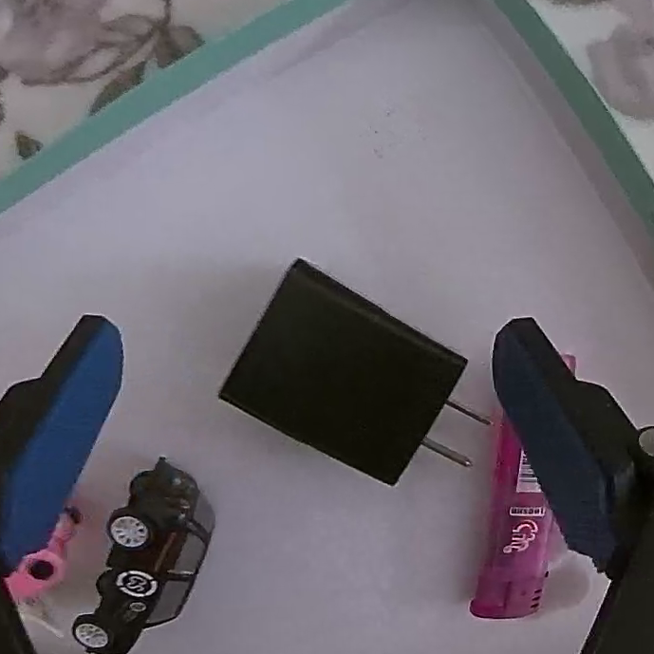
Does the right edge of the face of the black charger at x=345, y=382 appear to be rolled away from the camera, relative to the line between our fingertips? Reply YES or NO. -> NO
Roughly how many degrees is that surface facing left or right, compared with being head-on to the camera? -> 5 degrees left
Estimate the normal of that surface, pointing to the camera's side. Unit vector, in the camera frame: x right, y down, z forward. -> (-0.12, 0.06, -0.99)
